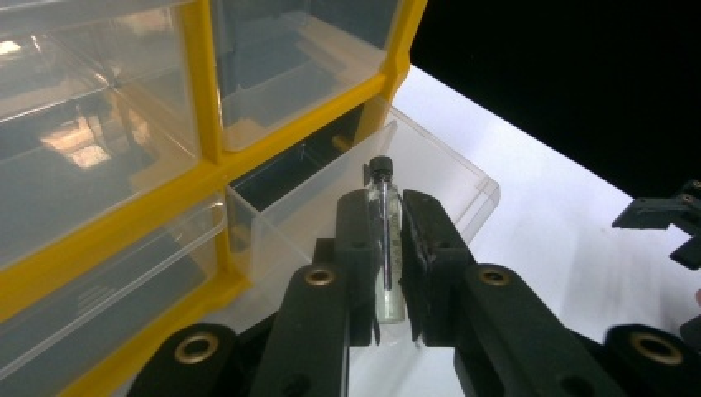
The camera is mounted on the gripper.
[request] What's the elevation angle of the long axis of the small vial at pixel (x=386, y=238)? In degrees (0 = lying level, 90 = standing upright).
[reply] 14 degrees
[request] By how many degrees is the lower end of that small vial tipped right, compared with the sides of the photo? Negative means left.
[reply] 4
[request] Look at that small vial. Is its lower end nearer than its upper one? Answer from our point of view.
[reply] Yes
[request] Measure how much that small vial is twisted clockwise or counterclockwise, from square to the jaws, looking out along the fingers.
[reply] 3 degrees counterclockwise
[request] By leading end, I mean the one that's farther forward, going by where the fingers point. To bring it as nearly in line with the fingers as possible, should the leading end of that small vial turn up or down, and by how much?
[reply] Turn it 49 degrees down
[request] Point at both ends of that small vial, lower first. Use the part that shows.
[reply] (x=393, y=323) and (x=380, y=157)
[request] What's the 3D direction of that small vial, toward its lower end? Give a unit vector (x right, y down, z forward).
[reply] [0.03, 0.91, -0.40]
